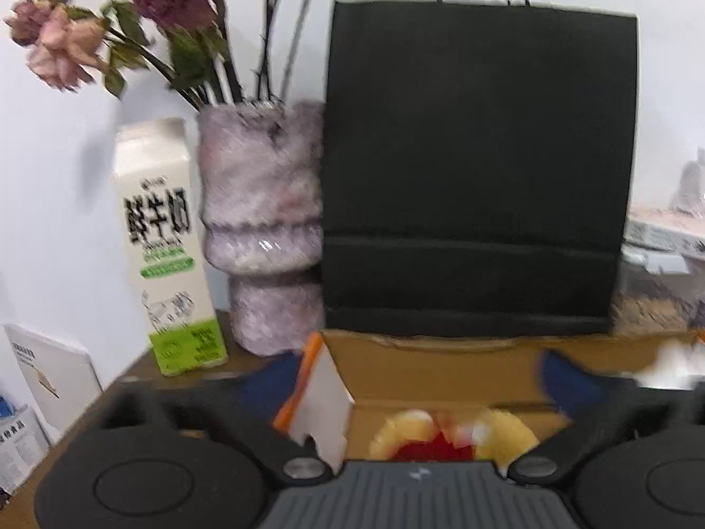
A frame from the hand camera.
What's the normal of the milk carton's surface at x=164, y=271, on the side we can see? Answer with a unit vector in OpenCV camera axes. x=0.43, y=0.29, z=-0.85
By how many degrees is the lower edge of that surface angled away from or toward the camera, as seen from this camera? away by 18 deg
